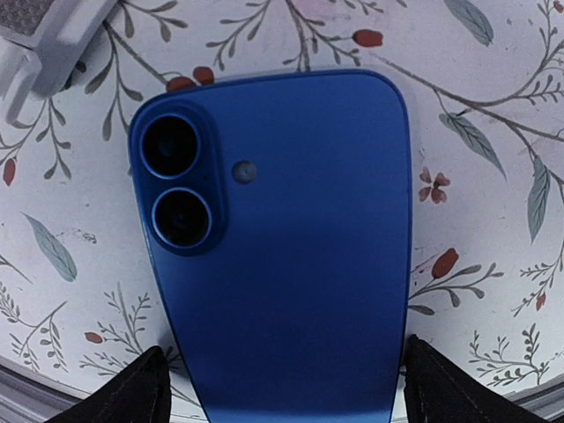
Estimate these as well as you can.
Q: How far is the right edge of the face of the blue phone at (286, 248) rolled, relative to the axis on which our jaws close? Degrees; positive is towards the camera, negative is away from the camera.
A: 0
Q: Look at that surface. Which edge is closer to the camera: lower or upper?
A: the upper edge
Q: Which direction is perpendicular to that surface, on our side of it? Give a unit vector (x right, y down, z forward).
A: [0.00, 0.24, -0.97]
